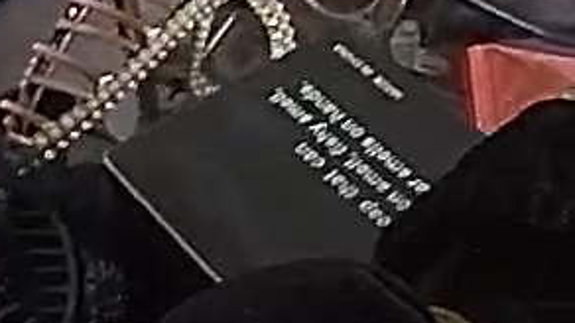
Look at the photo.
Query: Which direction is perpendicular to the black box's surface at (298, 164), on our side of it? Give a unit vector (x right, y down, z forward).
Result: (0.03, -0.65, -0.76)
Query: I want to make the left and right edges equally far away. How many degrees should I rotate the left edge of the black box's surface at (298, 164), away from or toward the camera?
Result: turn it away from the camera by 3°
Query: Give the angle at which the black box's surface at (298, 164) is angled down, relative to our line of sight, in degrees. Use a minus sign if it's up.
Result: -41
